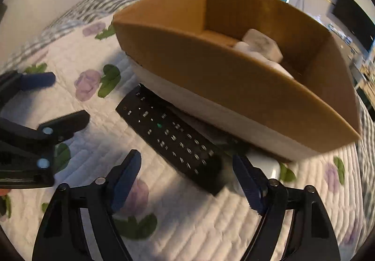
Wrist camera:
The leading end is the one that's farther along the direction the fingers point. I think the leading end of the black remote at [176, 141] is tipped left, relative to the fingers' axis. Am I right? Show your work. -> Ends: left [127, 94]; right [228, 185]
Axis, right to left (right, down, forward): (-0.75, -0.65, 0.16)
Fingers: (0.00, -0.37, 0.93)
Result: Yes
